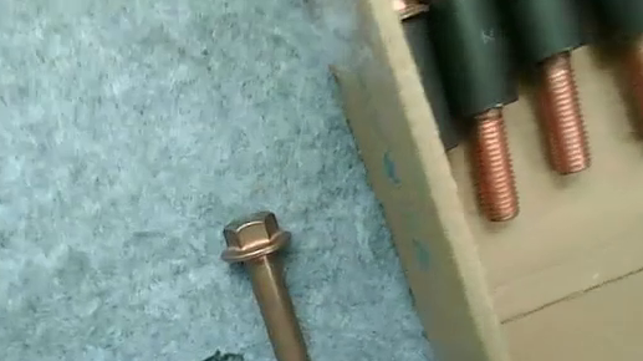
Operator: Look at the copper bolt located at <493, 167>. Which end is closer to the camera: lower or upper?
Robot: The upper end
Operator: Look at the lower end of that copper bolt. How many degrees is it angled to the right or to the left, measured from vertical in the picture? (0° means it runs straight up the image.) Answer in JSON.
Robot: {"direction": "right", "degrees": 8}
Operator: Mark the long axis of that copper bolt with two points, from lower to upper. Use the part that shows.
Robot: <501, 222> and <485, 110>
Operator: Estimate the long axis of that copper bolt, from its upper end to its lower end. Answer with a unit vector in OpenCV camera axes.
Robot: x=0.23, y=0.97, z=0.11
